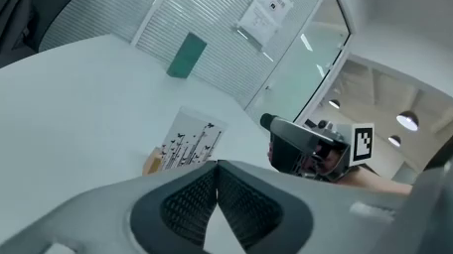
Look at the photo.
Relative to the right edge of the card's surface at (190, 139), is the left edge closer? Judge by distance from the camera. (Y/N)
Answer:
Y
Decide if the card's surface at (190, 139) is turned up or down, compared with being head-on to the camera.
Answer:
down
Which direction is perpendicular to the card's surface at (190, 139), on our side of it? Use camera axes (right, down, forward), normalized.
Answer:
(0.49, 0.42, -0.77)
